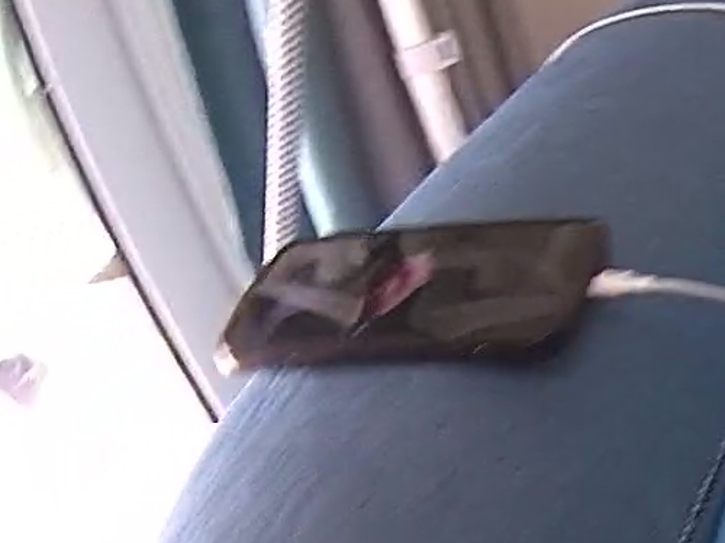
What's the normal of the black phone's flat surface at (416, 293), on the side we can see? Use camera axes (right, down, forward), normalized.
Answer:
[-0.33, -0.78, -0.53]
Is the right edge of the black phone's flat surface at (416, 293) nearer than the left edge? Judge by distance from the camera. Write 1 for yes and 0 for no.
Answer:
1
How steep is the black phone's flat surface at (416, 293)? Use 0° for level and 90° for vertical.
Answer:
8°
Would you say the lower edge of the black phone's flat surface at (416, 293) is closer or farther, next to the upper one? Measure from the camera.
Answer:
closer
